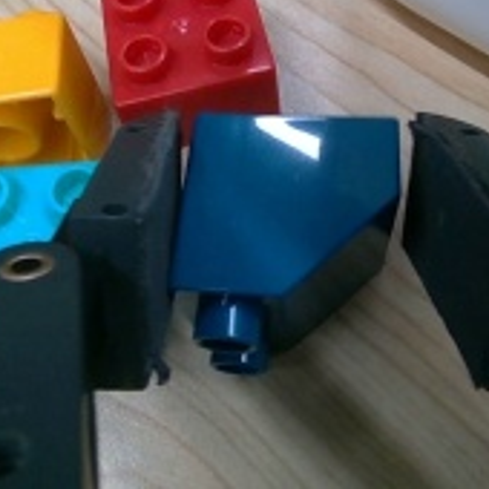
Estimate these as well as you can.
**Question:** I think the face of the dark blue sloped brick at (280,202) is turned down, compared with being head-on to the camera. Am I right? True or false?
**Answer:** False

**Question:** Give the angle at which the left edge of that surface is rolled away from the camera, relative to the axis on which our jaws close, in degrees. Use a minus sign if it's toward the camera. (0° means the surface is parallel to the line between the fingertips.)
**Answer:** 3

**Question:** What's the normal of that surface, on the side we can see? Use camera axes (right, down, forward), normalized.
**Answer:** [-0.04, -0.36, -0.93]

